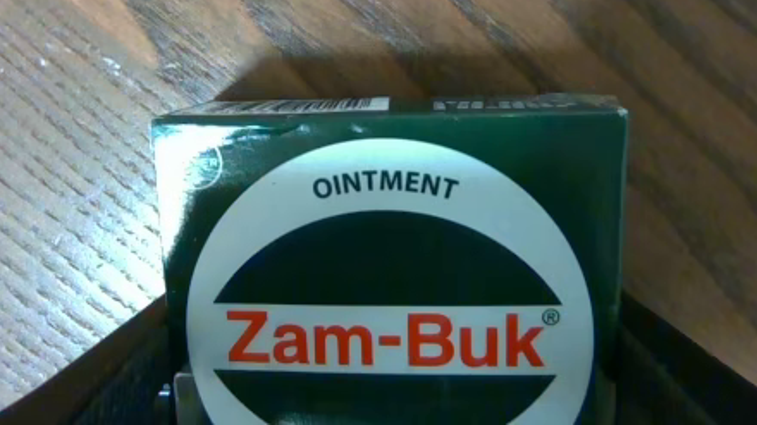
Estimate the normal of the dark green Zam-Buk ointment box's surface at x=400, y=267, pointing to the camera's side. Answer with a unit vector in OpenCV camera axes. (-0.07, 0.26, -0.96)
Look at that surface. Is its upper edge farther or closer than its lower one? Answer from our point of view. closer
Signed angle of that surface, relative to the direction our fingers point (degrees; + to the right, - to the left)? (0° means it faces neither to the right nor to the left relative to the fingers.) -4
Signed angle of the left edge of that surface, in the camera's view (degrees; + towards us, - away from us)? -2
